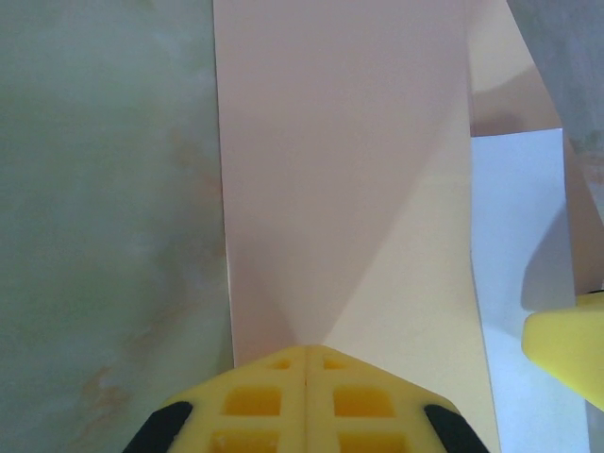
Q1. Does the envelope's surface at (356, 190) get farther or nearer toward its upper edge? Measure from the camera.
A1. farther

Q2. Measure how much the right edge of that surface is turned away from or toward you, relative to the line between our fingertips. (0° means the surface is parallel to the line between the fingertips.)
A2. away by 34 deg

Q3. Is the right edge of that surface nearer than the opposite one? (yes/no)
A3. no

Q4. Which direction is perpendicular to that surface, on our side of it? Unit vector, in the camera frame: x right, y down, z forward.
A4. x=0.55, y=-0.08, z=-0.83

